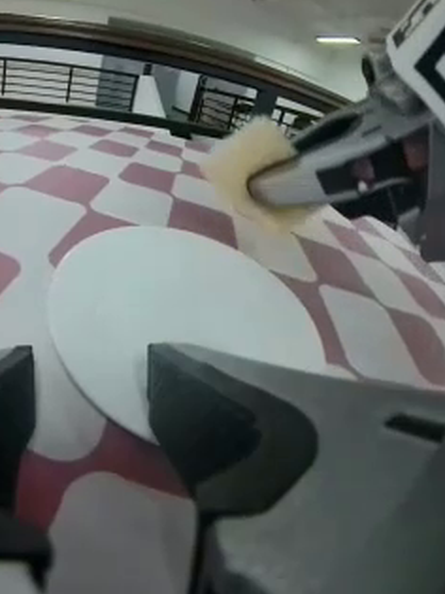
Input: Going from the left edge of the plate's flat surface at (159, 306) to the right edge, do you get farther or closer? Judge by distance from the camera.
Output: Farther.
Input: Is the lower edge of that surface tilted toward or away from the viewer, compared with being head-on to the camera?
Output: Toward.
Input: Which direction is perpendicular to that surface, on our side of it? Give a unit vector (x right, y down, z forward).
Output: (0.39, -0.71, -0.59)
